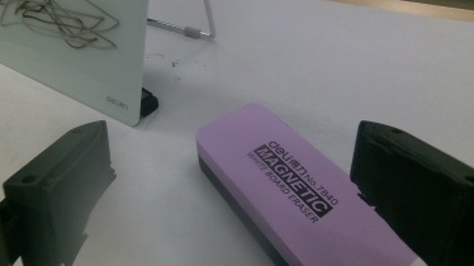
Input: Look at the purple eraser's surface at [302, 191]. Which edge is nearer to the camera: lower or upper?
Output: lower
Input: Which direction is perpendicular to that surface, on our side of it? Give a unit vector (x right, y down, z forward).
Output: [0.03, -0.68, -0.74]
